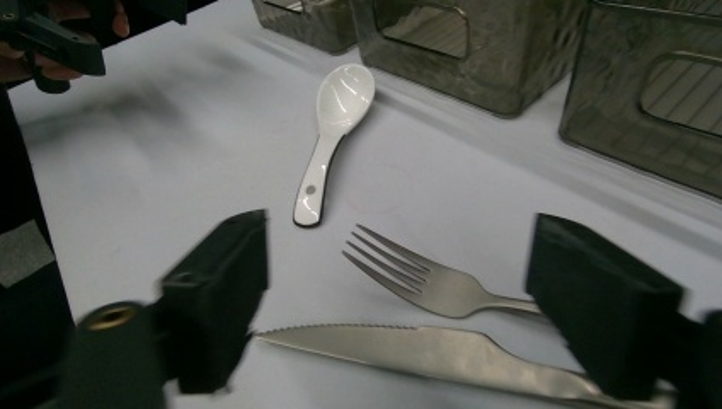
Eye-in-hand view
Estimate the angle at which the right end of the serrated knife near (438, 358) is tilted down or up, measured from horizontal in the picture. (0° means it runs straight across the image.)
down by 11 degrees

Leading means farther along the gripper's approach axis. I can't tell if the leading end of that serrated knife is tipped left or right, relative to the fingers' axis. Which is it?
left

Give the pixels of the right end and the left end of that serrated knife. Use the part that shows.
(672, 402) and (258, 325)

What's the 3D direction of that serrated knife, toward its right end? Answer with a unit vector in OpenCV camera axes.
[0.95, 0.06, -0.31]

